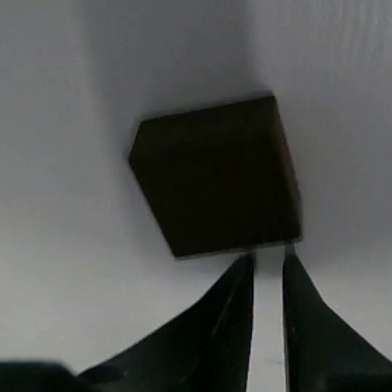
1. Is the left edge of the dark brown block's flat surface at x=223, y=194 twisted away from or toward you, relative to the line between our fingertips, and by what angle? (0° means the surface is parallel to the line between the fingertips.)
3° toward
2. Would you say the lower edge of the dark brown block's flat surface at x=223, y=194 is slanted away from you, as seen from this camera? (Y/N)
Y
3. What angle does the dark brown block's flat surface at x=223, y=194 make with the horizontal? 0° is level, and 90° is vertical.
1°
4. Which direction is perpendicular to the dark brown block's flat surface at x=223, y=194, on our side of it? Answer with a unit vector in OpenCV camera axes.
[-0.09, 0.65, -0.75]
